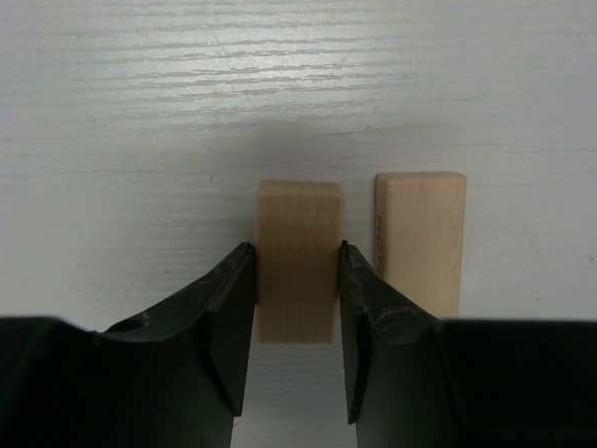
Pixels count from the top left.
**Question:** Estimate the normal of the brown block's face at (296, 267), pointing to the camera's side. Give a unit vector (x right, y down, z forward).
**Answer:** x=0.02, y=0.25, z=-0.97

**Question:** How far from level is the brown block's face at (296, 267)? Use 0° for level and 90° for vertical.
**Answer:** 2°

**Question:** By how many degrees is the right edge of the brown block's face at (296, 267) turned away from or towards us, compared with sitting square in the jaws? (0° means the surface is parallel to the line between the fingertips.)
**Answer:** 4° away

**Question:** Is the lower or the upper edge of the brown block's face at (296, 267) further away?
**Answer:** lower

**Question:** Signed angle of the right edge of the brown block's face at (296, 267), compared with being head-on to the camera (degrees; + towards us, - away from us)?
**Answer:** -1

